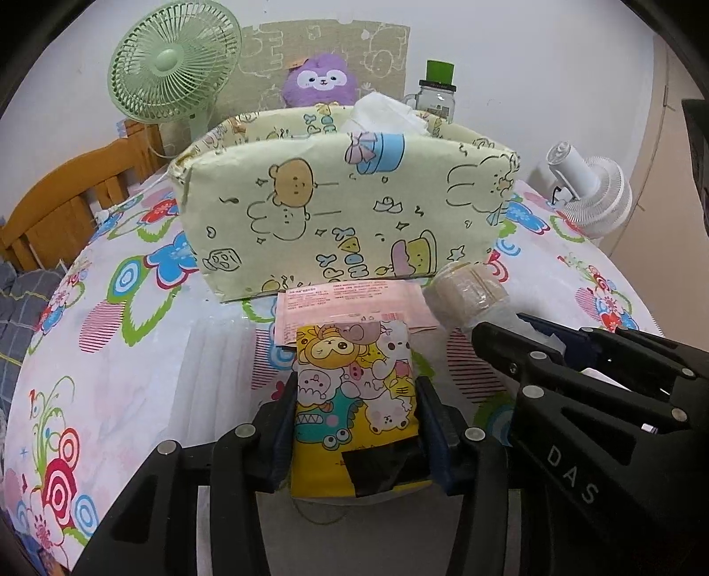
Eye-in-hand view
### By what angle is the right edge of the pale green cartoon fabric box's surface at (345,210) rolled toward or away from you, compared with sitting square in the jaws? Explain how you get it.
Normal (right, down, forward): x=0.22, y=0.71, z=-0.67
Line between the fingertips: x=1.00, y=0.01, z=0.00
Result: away from me by 13°

